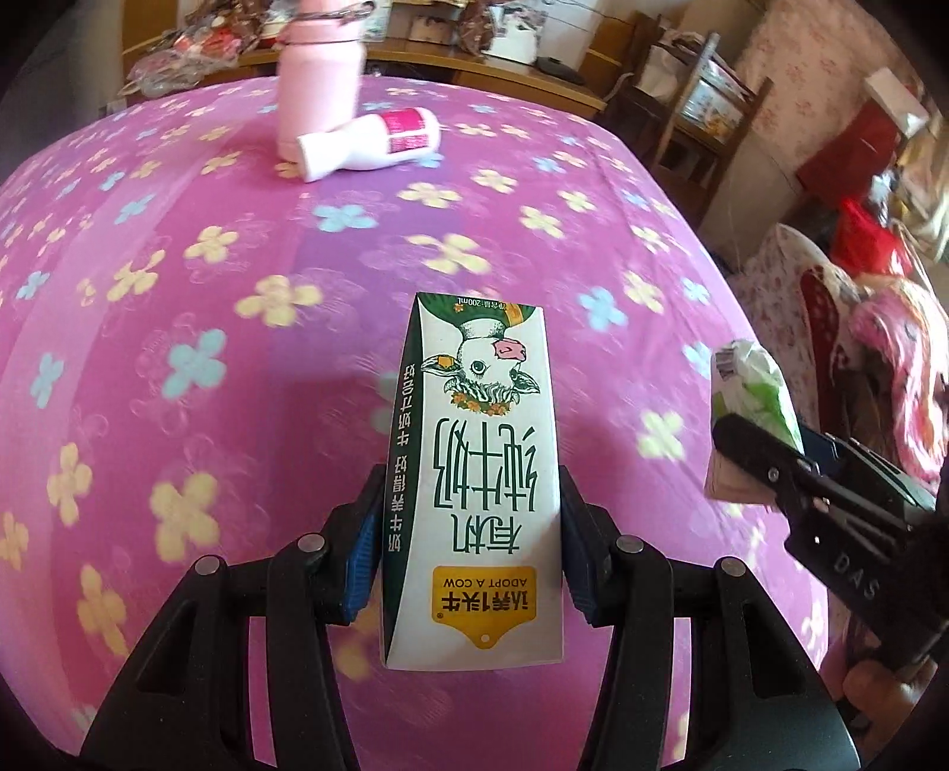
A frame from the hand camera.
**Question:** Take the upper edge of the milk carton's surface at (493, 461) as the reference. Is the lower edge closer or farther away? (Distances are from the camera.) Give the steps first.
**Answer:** Normal (right, down, forward): x=0.18, y=-0.48, z=-0.86
Result: closer

